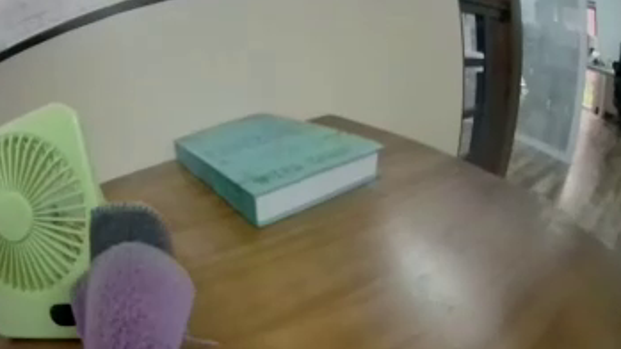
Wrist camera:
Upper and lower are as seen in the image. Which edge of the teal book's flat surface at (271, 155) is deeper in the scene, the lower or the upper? Upper.
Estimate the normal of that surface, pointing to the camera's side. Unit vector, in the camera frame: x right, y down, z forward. (-0.02, -0.90, -0.44)
